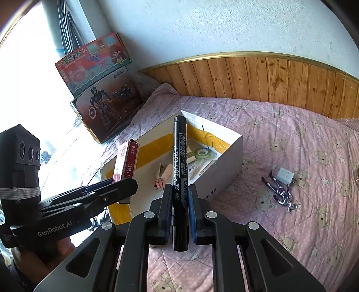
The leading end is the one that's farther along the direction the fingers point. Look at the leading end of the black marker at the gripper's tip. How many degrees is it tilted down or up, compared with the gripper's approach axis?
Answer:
51 deg up
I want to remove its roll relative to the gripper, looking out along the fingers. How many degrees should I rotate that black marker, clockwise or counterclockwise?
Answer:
0 deg
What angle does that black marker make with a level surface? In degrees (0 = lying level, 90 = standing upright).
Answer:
20 deg
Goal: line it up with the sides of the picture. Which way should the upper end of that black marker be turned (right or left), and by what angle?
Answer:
0 deg
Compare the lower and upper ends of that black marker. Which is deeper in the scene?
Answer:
the upper end
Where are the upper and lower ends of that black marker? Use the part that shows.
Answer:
column 180, row 115 and column 180, row 251
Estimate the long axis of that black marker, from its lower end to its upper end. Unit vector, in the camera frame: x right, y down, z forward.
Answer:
[0.00, -0.89, 0.45]
